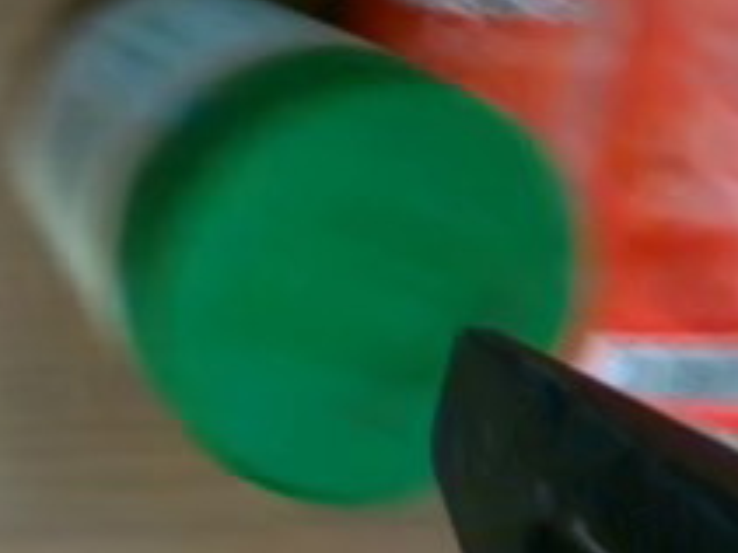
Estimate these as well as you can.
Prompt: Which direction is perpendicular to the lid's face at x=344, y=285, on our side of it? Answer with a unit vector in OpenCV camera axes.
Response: x=0.44, y=0.26, z=-0.86

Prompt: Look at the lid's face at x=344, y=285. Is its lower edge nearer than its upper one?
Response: no

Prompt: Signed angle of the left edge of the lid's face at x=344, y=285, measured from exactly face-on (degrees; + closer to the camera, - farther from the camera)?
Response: 26

